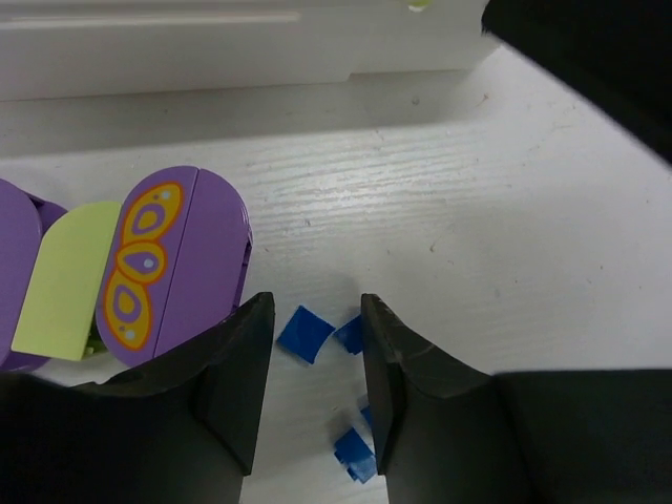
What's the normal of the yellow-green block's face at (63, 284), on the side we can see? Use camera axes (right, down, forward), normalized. (0.12, -0.14, -0.98)
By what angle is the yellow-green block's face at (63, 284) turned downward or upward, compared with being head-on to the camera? up by 5 degrees
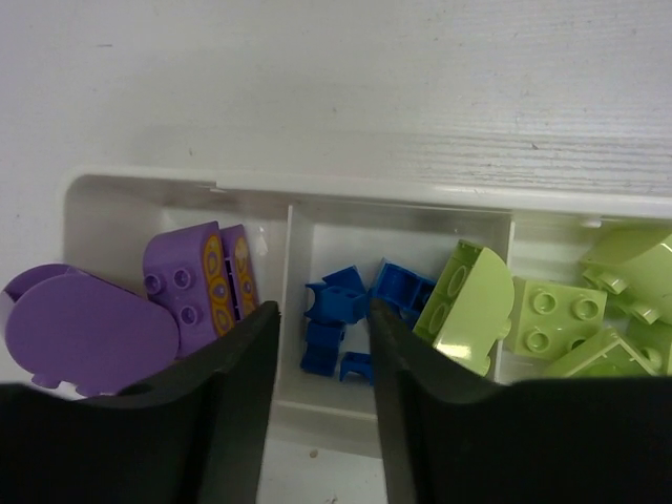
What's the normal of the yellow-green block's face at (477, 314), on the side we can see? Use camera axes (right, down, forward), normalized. (-0.03, 0.10, -0.99)
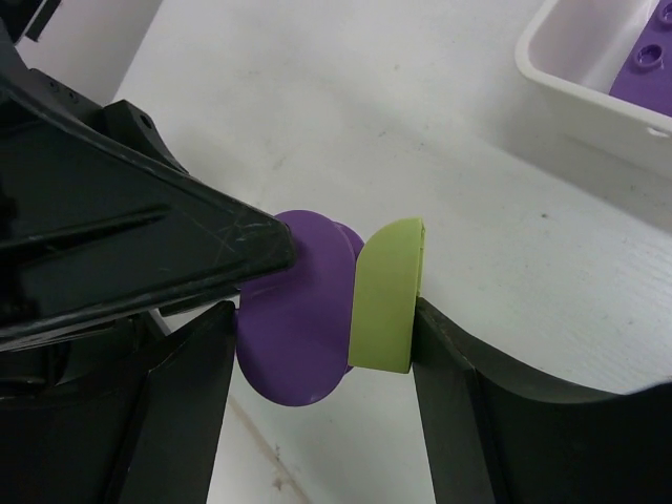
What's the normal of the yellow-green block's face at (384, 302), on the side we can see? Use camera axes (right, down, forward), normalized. (-0.19, -0.08, -0.98)
